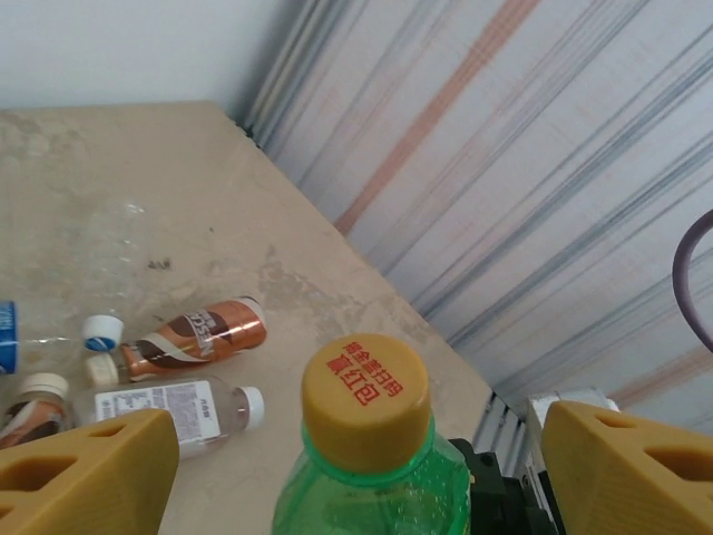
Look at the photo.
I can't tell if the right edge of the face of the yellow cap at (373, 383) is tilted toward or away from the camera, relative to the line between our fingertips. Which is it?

Toward the camera.

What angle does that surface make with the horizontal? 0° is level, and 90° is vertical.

41 deg.

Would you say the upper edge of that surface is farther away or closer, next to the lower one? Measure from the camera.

Farther away.

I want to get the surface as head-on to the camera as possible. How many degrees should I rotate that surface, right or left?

Turn it right by 8 deg.

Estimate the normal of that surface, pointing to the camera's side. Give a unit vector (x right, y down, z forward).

x=-0.14, y=-0.79, z=-0.59

